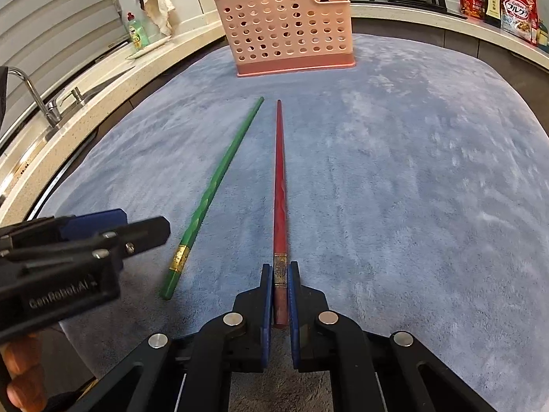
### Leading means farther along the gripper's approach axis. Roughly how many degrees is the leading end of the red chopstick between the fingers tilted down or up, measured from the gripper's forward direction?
up by 33 degrees

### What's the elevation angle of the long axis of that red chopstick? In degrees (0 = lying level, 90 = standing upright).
5 degrees

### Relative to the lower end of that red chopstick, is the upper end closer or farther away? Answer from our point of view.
farther away

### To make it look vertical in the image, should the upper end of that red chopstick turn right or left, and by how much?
0 degrees

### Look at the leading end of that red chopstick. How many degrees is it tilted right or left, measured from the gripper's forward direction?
0 degrees

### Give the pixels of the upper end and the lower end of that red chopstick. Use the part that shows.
(279, 100) and (281, 328)

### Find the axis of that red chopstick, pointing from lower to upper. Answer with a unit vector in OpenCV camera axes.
x=0.01, y=-0.73, z=0.68

